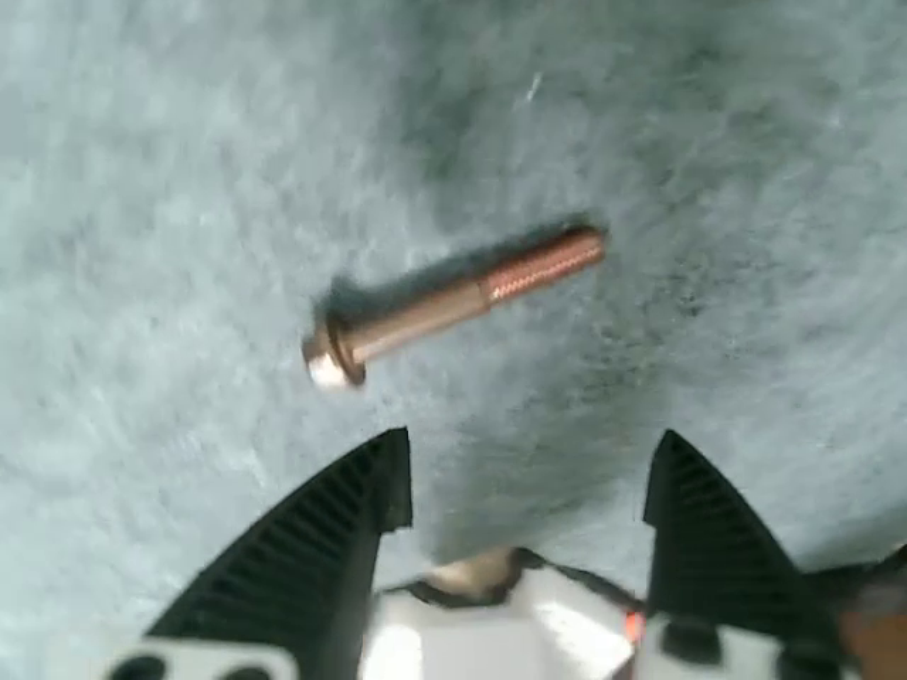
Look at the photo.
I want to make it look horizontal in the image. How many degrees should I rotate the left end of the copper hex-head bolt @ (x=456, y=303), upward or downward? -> turn it up by 24 degrees
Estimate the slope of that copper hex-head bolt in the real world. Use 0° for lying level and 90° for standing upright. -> 2 degrees
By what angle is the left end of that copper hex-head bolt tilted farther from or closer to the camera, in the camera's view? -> farther by 11 degrees
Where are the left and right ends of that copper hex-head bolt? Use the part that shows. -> (x=307, y=368) and (x=607, y=236)
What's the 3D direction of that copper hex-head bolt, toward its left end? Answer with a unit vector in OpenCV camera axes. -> x=-0.90, y=0.38, z=0.20
